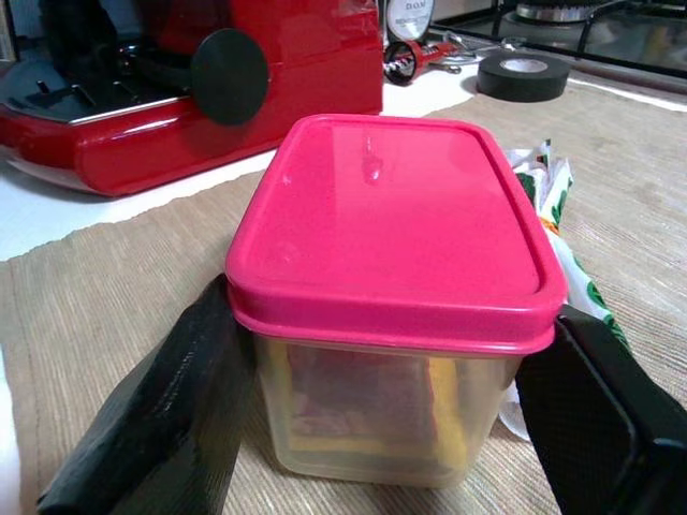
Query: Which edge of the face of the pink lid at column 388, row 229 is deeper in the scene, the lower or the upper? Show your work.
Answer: Normal (right, down, forward): x=0.02, y=-0.82, z=-0.56
Result: The upper edge
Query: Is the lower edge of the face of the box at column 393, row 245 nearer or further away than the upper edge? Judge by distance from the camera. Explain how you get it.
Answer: Normal (right, down, forward): x=0.01, y=-0.83, z=-0.56
Result: Nearer
